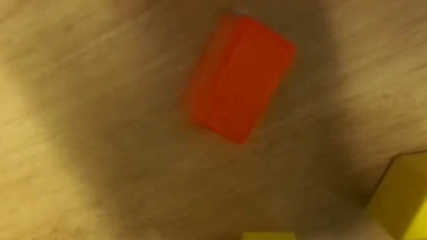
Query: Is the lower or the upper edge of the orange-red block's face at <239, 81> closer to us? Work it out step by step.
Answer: Normal (right, down, forward): [0.08, 0.25, -0.97]
Result: the upper edge
